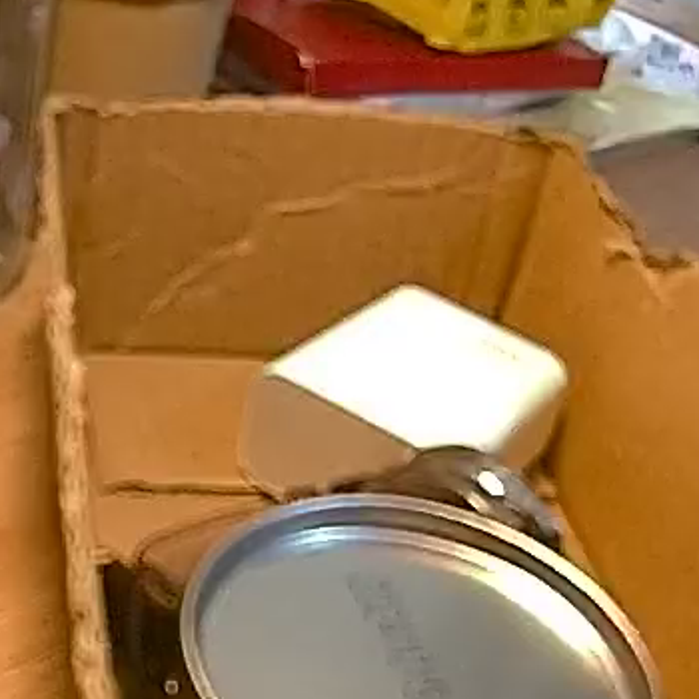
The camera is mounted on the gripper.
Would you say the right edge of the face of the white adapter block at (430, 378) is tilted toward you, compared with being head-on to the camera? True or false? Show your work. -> Normal (right, down, forward): (0.23, -0.84, -0.50)
Result: False.
